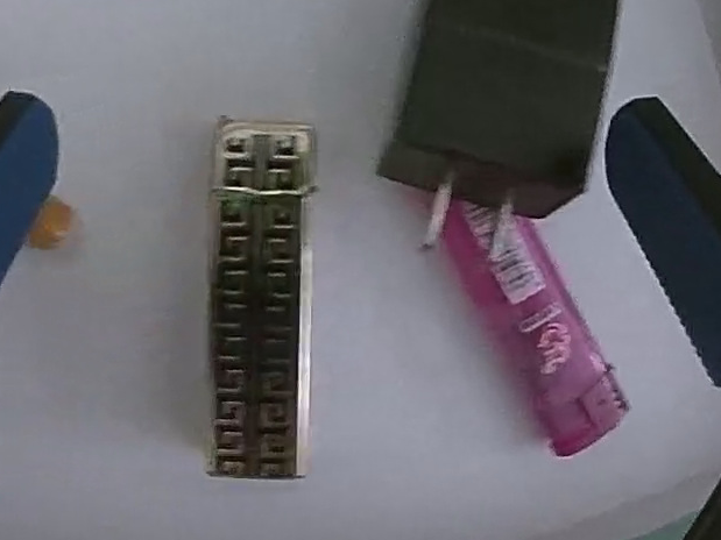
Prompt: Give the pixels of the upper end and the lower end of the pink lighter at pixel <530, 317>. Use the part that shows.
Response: <455, 193> and <605, 438>

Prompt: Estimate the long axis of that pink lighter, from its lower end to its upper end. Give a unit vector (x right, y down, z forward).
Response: x=-0.49, y=-0.87, z=-0.11

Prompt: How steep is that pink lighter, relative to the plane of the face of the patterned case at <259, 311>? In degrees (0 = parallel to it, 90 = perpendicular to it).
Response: 0°

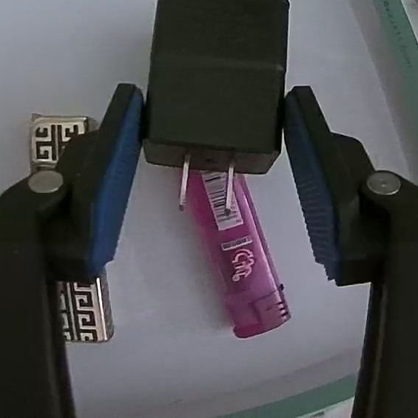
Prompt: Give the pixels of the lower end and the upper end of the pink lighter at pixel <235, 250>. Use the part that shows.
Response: <269, 330> and <203, 167>

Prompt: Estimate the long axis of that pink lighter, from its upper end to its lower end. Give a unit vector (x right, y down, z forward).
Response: x=0.34, y=0.94, z=-0.07

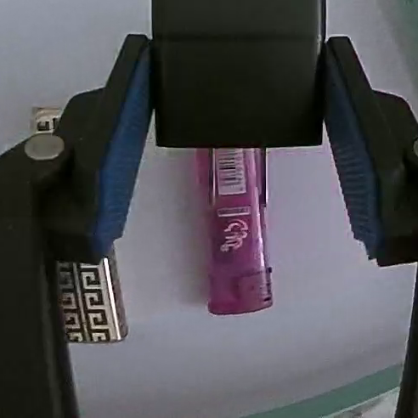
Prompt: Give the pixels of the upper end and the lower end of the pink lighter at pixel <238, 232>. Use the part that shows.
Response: <236, 148> and <239, 315>

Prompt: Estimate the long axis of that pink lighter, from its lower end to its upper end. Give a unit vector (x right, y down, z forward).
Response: x=-0.01, y=-0.98, z=-0.18

